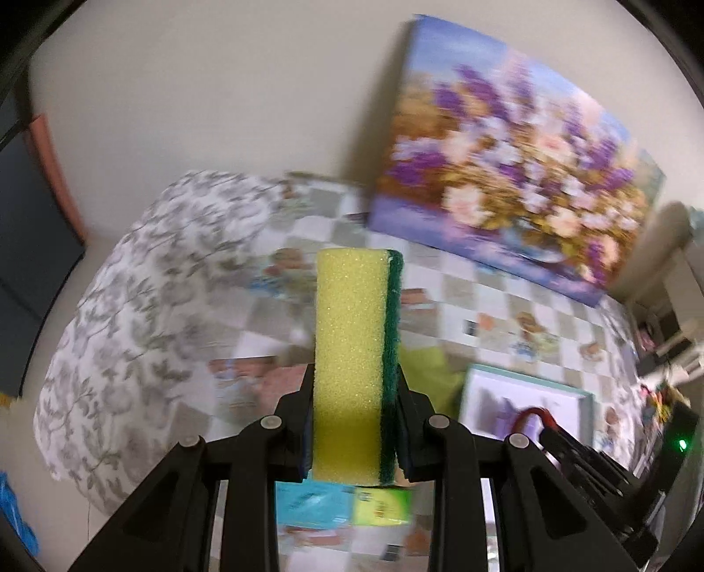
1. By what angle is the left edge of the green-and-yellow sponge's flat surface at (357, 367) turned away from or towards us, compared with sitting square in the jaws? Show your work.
Normal (right, down, forward): x=-0.05, y=-0.17, z=-0.98
Line between the fingertips: x=1.00, y=0.01, z=0.02
Result: Away by 4°
